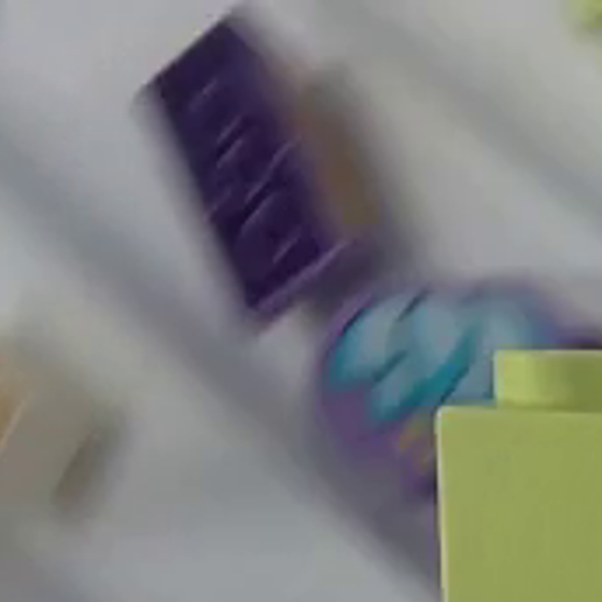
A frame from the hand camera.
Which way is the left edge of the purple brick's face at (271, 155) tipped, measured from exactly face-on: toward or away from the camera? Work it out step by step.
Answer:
Normal (right, down, forward): (-0.65, -0.22, -0.72)
Result: Away from the camera
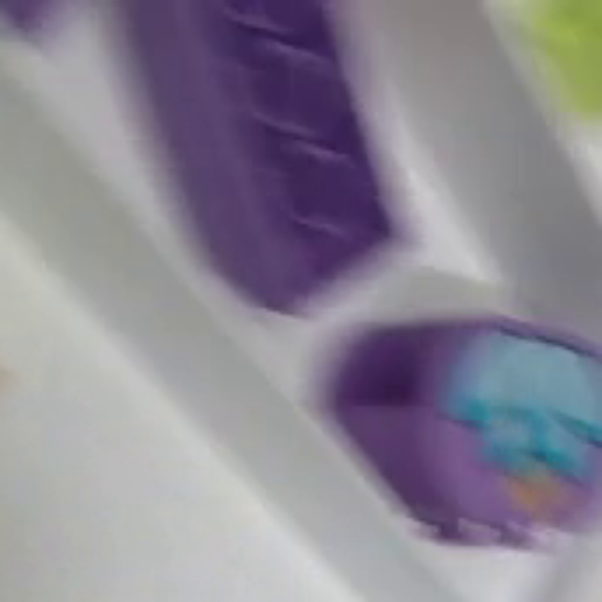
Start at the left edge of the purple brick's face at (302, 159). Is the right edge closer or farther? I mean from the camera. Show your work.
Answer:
Normal (right, down, forward): (0.68, -0.05, -0.73)
Result: Farther
